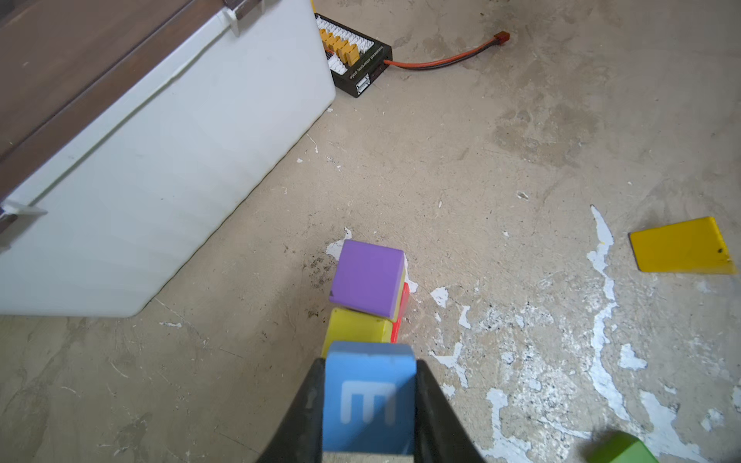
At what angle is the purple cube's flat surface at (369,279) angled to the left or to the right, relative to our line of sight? To the left by 9°
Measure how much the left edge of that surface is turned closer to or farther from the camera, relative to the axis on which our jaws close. Farther from the camera by 10°
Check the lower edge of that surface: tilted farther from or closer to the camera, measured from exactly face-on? Closer to the camera
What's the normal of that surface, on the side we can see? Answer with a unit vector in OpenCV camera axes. [-0.15, -0.34, -0.93]
